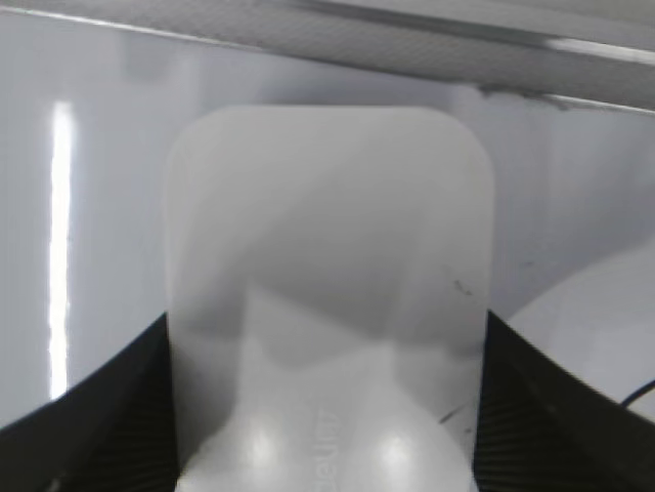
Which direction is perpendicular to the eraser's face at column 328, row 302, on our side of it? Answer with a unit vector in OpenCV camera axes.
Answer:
(0.00, 0.20, -0.98)
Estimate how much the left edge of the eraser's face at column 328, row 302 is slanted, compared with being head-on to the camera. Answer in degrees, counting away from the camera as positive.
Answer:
0
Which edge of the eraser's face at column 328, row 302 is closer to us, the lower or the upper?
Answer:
upper
